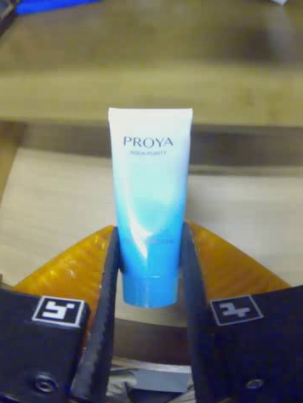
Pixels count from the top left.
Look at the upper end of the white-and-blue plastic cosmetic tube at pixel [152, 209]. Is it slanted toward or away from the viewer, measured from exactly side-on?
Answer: Toward
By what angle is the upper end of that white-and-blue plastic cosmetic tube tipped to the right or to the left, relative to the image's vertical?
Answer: Right by 2°
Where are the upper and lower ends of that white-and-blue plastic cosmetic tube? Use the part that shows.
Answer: [156, 108] and [148, 308]
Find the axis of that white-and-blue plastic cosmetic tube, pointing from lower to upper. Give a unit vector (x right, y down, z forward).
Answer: [0.03, -0.96, -0.29]
